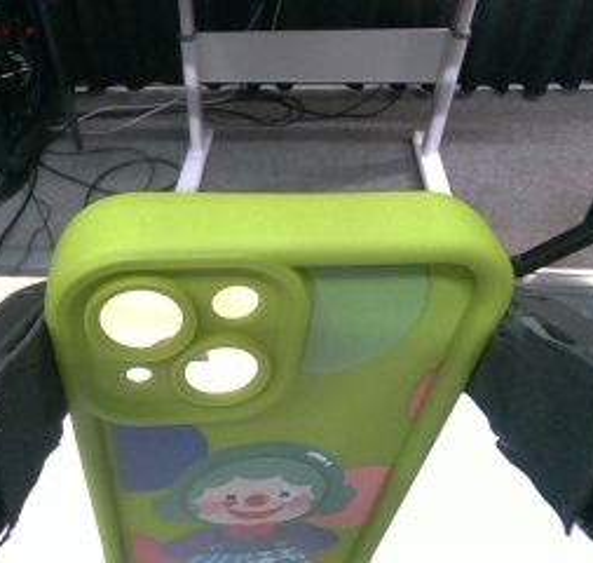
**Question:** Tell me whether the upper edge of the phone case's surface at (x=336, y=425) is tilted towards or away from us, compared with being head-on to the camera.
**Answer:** Towards

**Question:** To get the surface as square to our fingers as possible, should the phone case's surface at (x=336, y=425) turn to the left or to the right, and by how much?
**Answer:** Turn it left by 4 degrees

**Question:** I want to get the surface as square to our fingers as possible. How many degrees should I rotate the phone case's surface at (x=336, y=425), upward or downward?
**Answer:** Turn it up by 18 degrees

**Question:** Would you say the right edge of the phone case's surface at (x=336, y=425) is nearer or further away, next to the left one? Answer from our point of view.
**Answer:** Further away

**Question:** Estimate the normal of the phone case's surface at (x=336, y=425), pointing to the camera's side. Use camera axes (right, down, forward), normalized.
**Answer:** [0.18, 0.58, -0.79]

